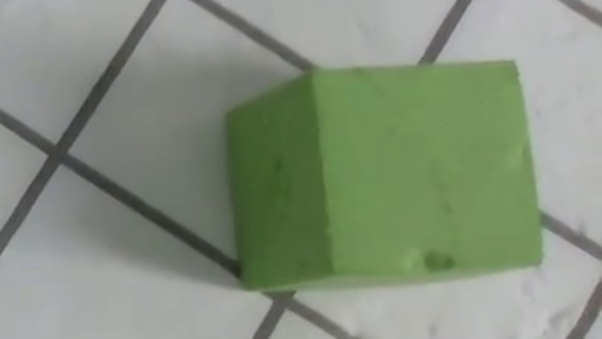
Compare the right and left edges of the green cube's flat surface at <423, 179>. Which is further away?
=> the right edge
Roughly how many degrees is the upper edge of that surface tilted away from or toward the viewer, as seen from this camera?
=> 11° away from the viewer
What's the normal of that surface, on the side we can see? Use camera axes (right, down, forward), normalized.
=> [0.43, -0.17, -0.89]
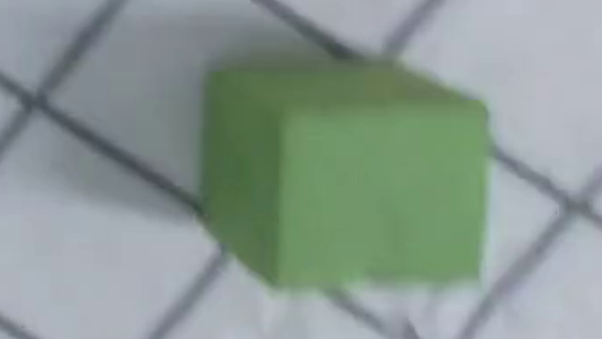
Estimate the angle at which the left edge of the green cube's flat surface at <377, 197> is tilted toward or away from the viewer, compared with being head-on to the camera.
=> 25° toward the viewer
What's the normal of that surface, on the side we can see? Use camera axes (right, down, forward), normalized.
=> [0.37, 0.30, -0.88]
